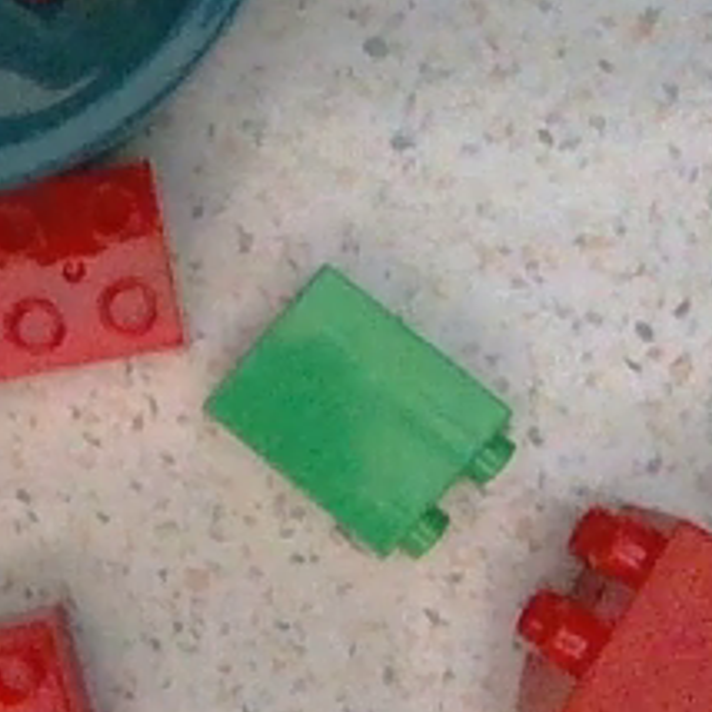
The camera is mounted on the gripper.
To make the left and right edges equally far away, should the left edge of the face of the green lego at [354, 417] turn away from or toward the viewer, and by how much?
turn it away from the viewer by 2 degrees
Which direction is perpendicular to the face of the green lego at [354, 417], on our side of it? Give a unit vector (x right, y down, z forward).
[0.04, -0.02, -1.00]
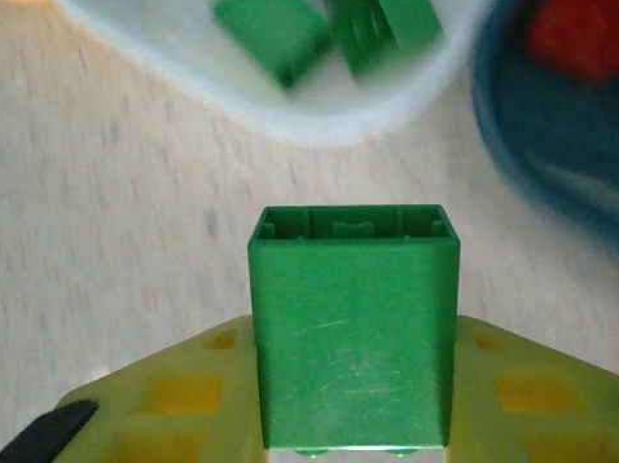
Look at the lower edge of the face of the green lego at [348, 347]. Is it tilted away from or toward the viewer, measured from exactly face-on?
away
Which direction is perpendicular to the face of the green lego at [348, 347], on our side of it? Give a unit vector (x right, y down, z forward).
[-0.09, 0.32, -0.94]
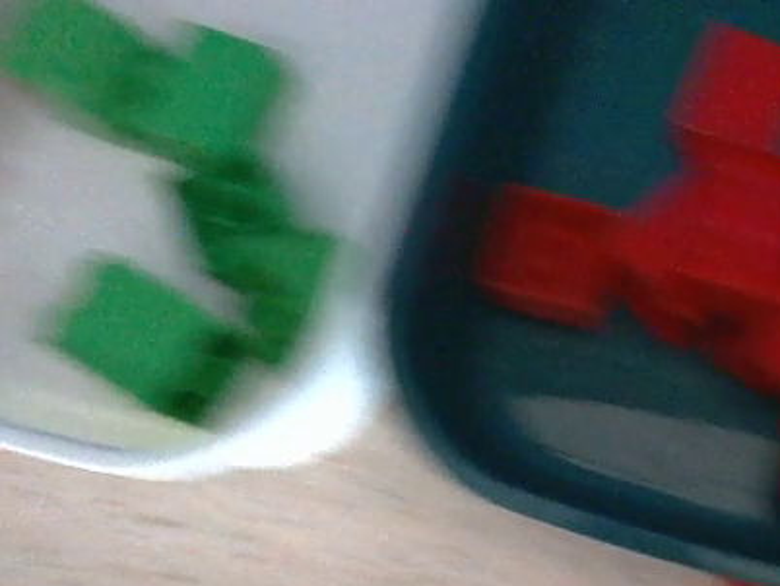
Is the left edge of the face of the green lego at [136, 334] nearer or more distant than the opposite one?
more distant
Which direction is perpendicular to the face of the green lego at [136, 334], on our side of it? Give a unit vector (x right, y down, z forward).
[-0.29, -0.35, -0.89]
